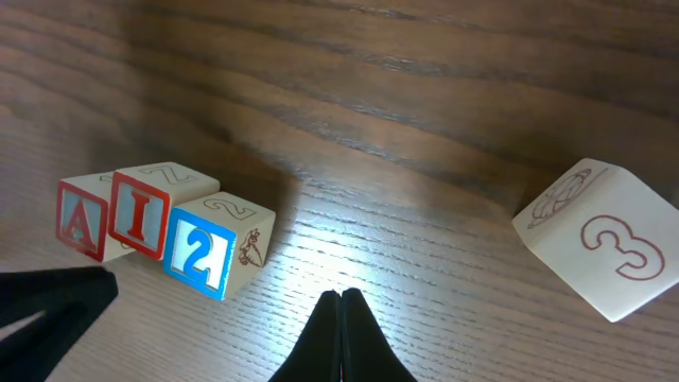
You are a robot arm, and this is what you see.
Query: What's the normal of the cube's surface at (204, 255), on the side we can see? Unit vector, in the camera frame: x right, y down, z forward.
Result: [-0.30, 0.17, -0.94]
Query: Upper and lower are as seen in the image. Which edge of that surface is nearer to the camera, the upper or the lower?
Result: The upper edge
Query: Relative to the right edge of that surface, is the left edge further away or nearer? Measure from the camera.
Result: Further away
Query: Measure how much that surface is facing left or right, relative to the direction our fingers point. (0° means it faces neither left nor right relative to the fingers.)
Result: 18 degrees left
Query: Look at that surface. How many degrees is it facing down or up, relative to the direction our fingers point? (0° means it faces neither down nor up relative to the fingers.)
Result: 14 degrees up
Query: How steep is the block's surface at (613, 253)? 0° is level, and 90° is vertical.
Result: 2 degrees
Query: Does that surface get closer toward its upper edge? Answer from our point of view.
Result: Yes
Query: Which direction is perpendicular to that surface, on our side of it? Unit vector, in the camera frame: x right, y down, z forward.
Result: [-0.31, 0.16, -0.94]
